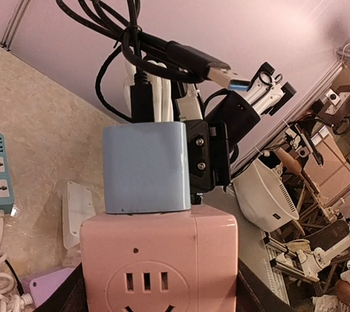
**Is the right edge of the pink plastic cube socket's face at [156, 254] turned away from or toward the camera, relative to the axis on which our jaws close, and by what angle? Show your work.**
Normal (right, down, forward): x=0.10, y=-0.16, z=-0.98
Line between the fingertips: x=1.00, y=-0.02, z=0.07
Result: Away from the camera by 2°.

